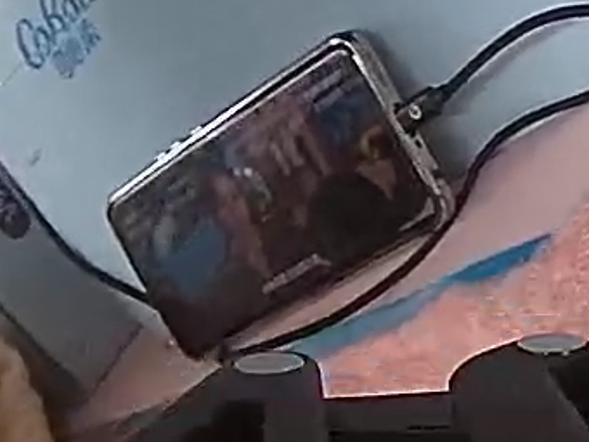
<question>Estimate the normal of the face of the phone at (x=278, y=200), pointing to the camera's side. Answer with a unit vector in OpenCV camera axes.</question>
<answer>(-0.56, 0.33, -0.76)</answer>
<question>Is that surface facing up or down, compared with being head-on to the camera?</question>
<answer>down</answer>
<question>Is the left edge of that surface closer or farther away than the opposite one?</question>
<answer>farther away</answer>
